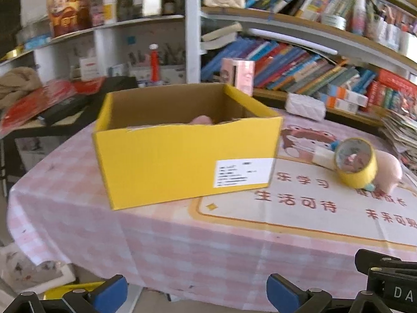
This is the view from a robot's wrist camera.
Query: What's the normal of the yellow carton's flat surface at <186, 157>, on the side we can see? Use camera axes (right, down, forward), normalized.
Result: x=0.29, y=0.49, z=-0.83
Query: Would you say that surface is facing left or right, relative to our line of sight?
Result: Right.
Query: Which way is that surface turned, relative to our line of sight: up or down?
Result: Down.
